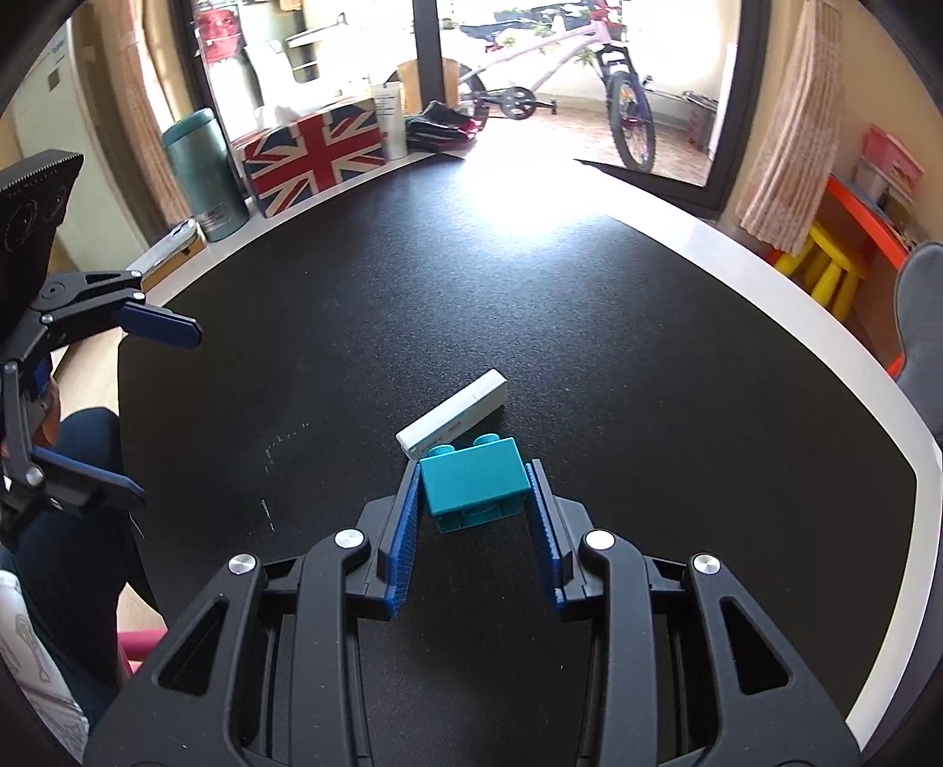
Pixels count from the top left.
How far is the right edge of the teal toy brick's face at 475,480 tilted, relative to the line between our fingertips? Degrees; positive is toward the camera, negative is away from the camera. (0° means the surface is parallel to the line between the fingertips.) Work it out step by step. Normal (right, down, forward): x=-0.01, y=-0.56, z=-0.83
Line between the fingertips: x=1.00, y=0.00, z=0.00
Result: 1
